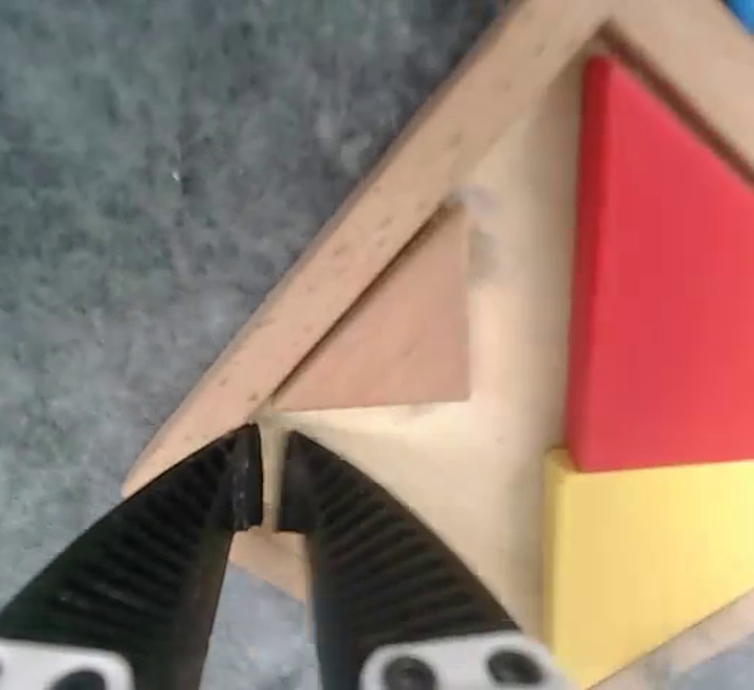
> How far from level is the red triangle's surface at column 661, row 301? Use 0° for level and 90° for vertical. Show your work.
Normal (right, down, forward): [0.03, 0.48, -0.88]
Up: [0.03, 0.48, -0.88]
Result: 0°
